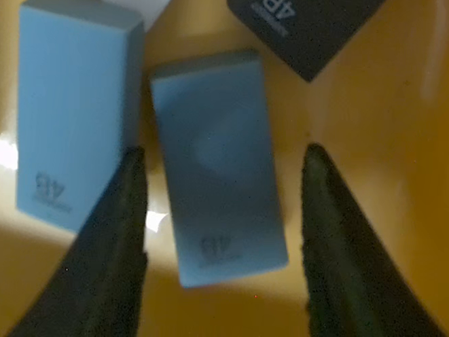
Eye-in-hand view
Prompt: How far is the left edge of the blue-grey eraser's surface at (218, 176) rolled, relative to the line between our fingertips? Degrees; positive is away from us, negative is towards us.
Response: -1

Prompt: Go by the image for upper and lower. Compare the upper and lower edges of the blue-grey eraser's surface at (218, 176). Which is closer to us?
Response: The upper edge.

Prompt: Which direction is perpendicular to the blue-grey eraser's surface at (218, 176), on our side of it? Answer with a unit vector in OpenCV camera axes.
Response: [0.01, 0.50, -0.86]

